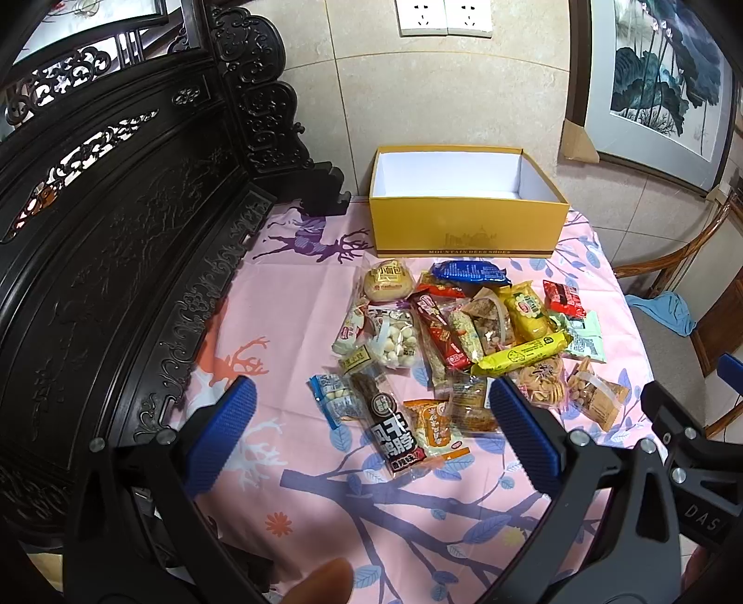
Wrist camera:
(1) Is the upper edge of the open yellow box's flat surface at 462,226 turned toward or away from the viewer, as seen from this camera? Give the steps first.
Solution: Normal (right, down, forward): (-0.09, 0.79, -0.60)
Result: toward
